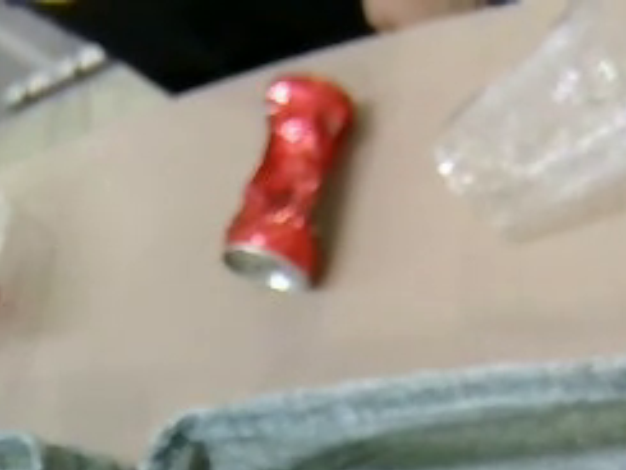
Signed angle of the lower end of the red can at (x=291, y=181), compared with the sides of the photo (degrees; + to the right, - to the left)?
-15

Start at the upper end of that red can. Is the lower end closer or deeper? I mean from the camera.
closer

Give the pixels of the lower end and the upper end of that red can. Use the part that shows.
(x=262, y=284) and (x=318, y=78)

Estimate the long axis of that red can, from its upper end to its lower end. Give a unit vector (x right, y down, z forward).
[-0.25, 0.89, -0.37]

